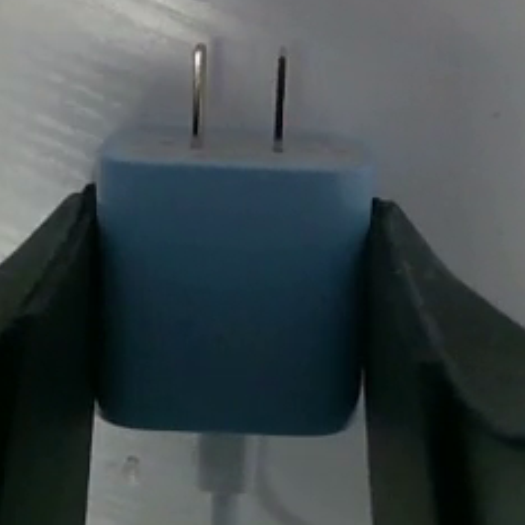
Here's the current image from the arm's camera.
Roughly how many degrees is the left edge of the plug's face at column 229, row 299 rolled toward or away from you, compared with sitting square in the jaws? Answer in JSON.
{"direction": "toward", "degrees": 3}
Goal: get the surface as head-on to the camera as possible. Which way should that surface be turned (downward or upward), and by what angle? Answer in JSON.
{"turn": "up", "degrees": 18}
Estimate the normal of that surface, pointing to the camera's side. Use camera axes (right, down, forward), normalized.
x=0.02, y=0.26, z=-0.96
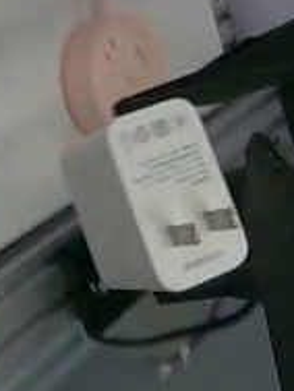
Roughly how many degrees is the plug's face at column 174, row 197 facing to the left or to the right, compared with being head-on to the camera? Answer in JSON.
{"direction": "right", "degrees": 24}
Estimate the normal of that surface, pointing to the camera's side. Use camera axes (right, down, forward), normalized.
x=0.37, y=-0.01, z=-0.93
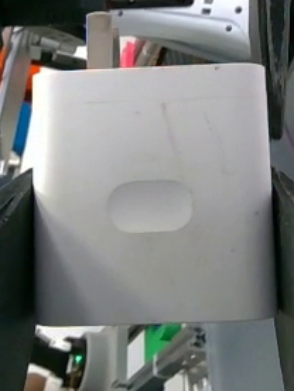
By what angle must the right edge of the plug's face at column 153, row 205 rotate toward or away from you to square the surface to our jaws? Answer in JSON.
{"turn": "away", "degrees": 2}
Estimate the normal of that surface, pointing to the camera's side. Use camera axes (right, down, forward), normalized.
x=-0.10, y=-0.01, z=-0.99
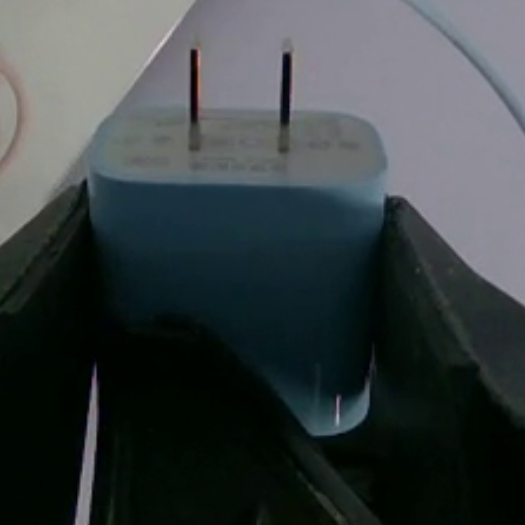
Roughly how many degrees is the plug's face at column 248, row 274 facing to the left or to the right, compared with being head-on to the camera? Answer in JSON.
{"direction": "left", "degrees": 1}
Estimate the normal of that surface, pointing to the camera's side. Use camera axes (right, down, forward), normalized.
x=0.01, y=0.48, z=-0.88
